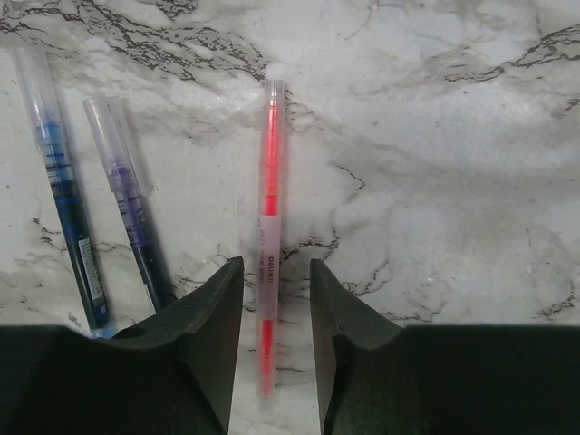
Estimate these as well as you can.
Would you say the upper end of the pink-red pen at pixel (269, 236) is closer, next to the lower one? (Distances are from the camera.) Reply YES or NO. YES
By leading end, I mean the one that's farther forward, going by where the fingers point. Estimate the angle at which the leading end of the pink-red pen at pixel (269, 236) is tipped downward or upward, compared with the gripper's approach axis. 54 deg up
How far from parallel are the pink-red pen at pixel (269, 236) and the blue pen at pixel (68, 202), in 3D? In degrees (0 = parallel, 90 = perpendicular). 12 deg
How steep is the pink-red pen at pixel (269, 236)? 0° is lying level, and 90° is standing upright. 0 deg
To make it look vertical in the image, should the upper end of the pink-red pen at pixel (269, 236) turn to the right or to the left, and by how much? turn it 2 deg left
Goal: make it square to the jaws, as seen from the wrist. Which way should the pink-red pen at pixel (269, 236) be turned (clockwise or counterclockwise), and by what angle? turn it 3 deg CCW
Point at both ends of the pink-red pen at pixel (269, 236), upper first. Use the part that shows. (274, 80) and (264, 397)
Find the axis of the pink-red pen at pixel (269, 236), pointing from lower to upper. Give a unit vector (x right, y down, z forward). [0.04, -0.97, -0.22]
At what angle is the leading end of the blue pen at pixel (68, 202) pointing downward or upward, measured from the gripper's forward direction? 50 deg up
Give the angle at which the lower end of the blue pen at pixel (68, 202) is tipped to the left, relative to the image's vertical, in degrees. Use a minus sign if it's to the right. -15
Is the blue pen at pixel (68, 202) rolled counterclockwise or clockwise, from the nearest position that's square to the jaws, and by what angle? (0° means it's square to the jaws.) 11 deg CCW
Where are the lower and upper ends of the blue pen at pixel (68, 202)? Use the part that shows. (104, 338) and (26, 47)
